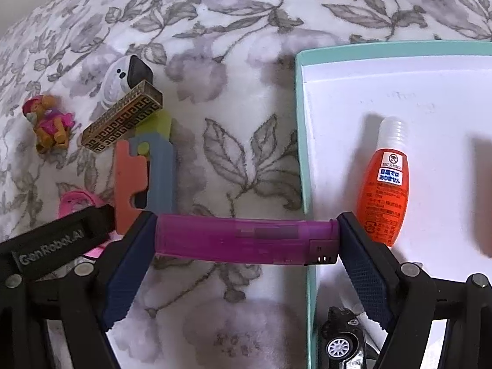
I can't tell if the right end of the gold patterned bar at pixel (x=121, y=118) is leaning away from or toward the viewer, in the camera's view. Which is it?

Toward the viewer

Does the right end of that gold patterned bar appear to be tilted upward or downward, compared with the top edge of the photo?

Upward

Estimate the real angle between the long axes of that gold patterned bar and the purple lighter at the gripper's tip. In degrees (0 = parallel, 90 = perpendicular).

30°

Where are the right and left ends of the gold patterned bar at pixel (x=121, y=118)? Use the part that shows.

(x=158, y=89) and (x=86, y=149)

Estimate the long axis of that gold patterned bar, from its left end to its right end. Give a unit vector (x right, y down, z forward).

(0.84, -0.40, -0.37)

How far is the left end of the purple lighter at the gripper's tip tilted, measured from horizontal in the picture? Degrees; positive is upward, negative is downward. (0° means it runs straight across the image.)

5

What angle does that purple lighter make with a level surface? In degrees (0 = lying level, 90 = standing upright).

5°

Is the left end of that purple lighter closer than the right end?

No

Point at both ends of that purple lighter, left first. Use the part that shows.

(x=155, y=230) and (x=338, y=245)

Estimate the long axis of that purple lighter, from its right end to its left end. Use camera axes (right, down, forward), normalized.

(-0.99, -0.05, 0.16)

